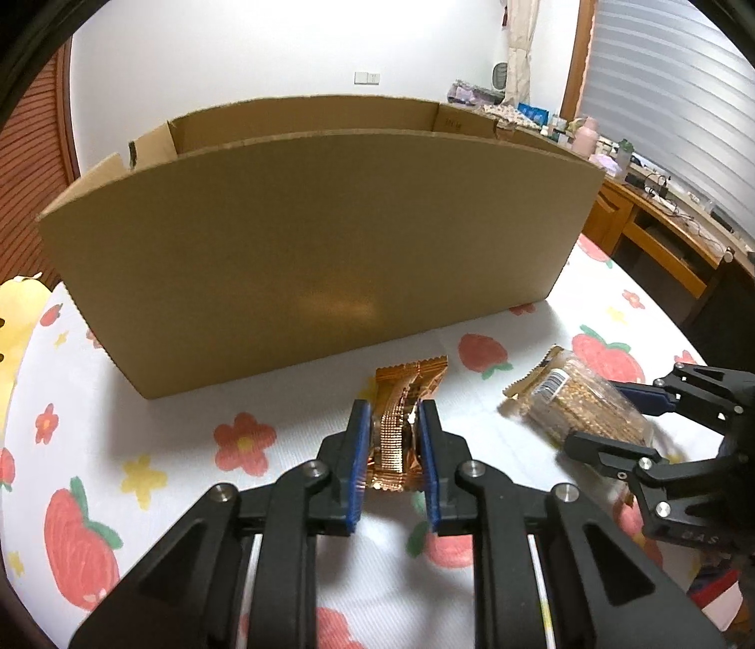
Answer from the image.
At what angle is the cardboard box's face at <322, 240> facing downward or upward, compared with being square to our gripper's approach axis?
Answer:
37° downward
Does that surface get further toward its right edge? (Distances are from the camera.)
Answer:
yes
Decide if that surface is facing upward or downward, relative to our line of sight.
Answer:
downward
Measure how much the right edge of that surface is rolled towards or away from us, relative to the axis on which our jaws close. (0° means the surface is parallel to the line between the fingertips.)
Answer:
23° away from us
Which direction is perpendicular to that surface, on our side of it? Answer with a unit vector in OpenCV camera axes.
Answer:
(0.36, 0.72, -0.60)
